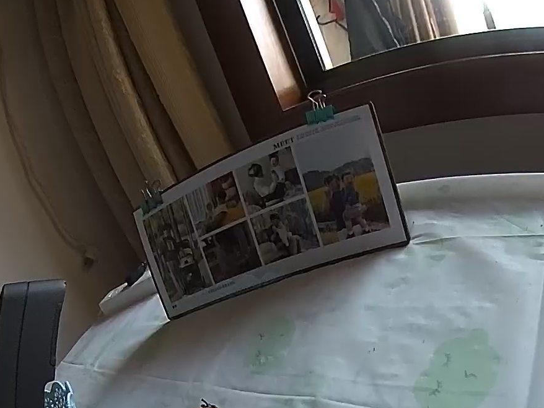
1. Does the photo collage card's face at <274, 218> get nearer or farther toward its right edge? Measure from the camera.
nearer
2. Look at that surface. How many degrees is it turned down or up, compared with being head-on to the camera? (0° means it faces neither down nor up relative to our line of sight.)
4 degrees down
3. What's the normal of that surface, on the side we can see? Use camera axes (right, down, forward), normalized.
[-0.38, 0.03, -0.92]
